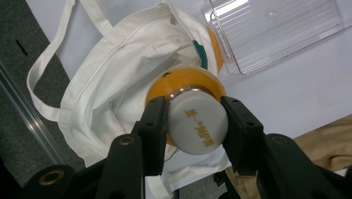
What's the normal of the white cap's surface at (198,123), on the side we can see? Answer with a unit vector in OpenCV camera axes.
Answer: x=0.02, y=0.20, z=-0.98
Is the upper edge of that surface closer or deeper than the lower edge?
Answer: Closer.
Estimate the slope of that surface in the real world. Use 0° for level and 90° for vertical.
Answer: 3 deg.
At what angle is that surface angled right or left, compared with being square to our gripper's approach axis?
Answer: Right by 1 deg.
